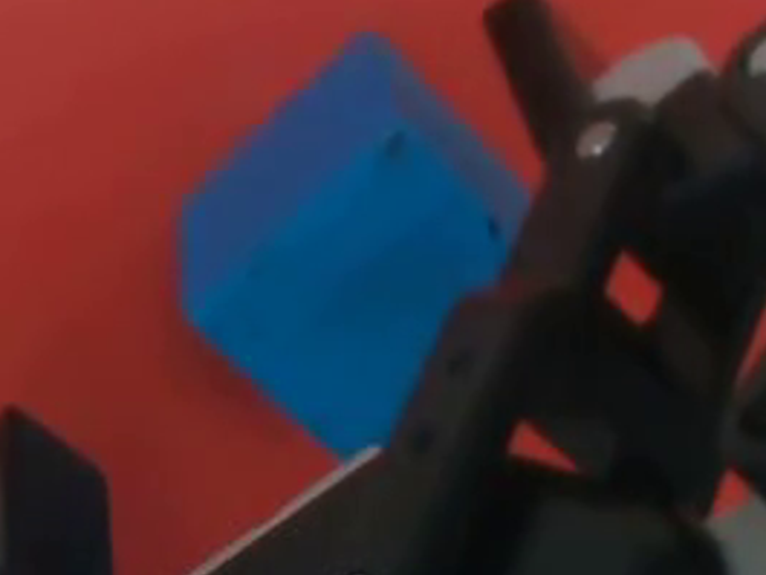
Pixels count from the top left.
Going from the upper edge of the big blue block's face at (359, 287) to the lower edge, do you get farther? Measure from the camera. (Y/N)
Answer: Y
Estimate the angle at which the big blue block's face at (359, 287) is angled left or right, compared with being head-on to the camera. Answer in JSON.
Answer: {"direction": "right", "degrees": 7}
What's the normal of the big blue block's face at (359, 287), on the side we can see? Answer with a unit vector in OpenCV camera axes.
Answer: [0.11, 0.51, -0.85]
